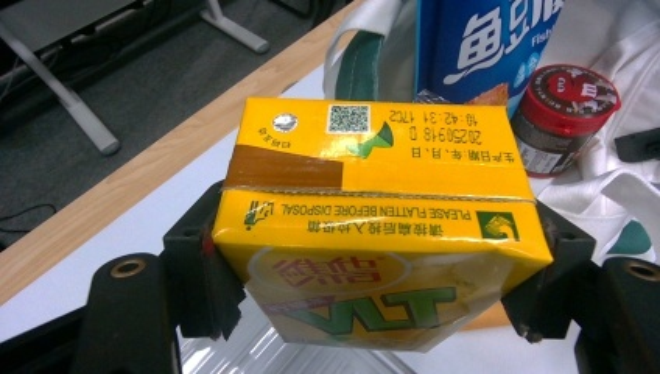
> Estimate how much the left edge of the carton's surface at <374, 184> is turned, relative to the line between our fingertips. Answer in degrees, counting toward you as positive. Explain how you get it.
Normal (right, down, forward): [-0.03, -0.49, -0.87]
Line between the fingertips: [1.00, 0.00, 0.00]
Result: -2
